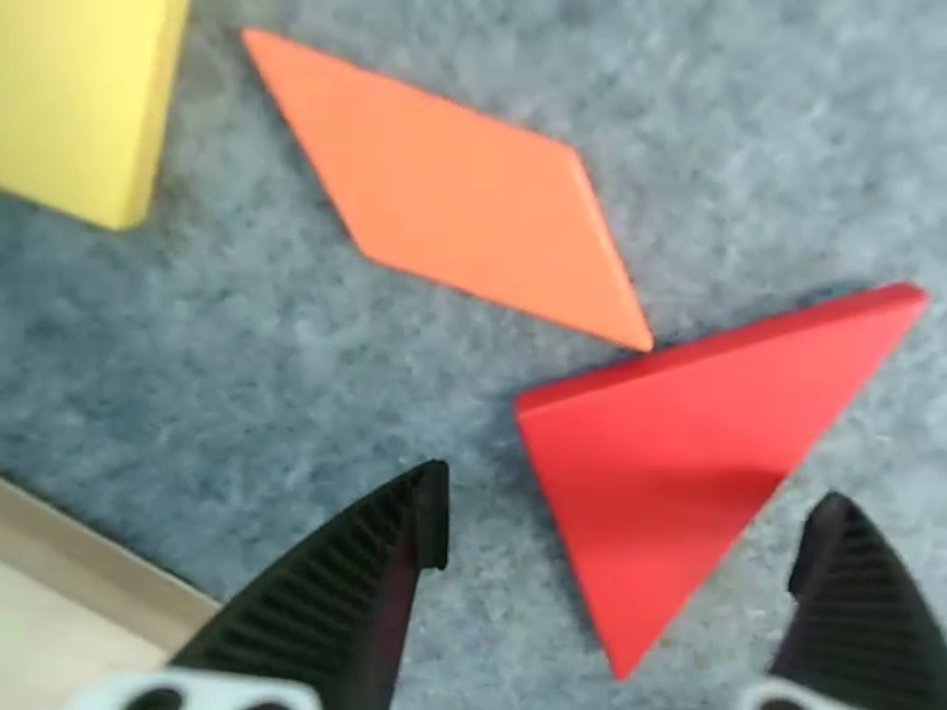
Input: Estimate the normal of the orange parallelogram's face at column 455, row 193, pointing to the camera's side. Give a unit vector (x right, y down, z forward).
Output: (-0.03, 0.40, -0.92)
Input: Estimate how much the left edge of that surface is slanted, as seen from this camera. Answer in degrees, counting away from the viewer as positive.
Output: 4
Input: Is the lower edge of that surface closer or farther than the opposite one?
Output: farther
